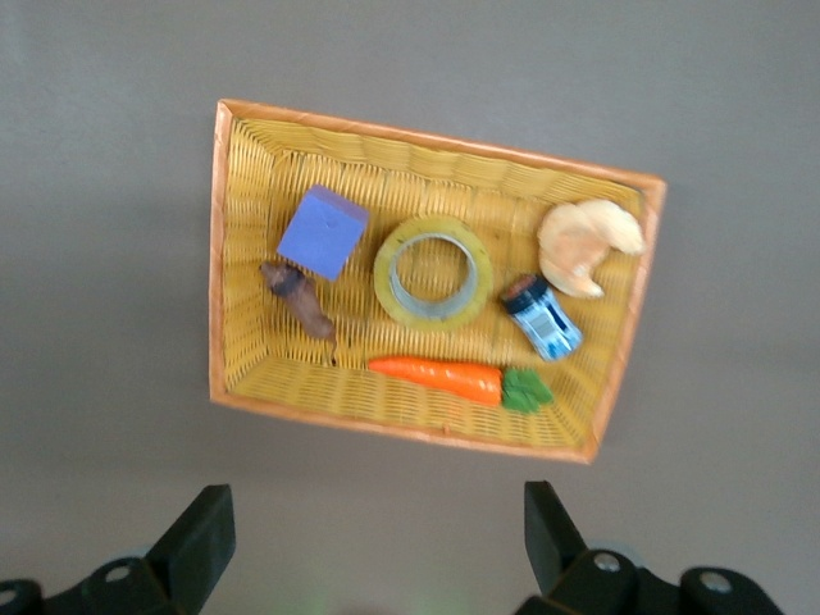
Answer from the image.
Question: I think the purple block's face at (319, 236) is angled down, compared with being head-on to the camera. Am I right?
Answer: yes

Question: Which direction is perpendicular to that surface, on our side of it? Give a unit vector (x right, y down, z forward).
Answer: (0.01, 0.32, -0.95)

